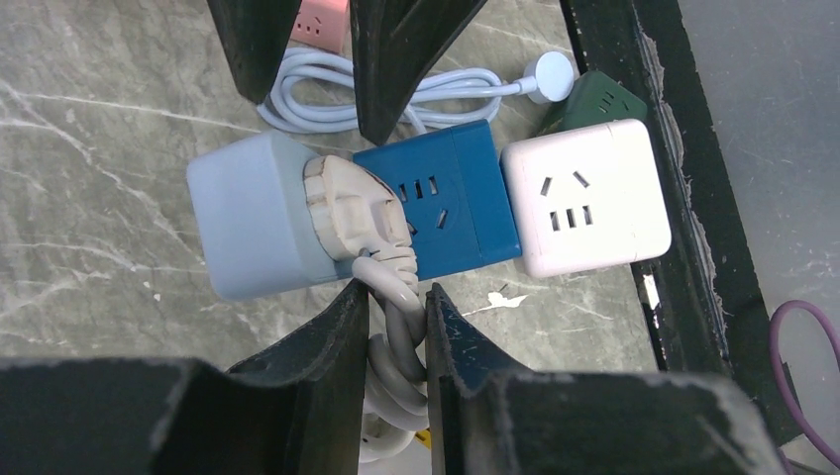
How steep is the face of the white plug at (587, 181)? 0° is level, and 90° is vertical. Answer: 18°
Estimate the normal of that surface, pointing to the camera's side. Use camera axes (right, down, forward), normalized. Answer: x=-0.08, y=-0.03, z=-1.00
